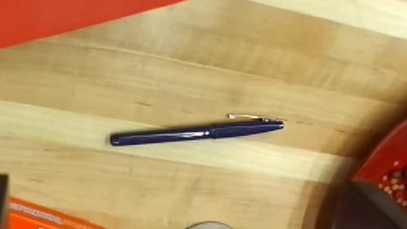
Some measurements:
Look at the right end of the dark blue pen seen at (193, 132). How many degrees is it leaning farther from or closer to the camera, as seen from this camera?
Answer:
farther by 27 degrees
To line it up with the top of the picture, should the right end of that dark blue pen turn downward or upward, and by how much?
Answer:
turn it down by 6 degrees
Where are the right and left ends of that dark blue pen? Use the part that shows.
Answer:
(283, 124) and (109, 141)
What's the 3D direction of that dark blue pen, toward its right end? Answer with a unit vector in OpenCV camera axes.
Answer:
(0.88, -0.08, 0.46)
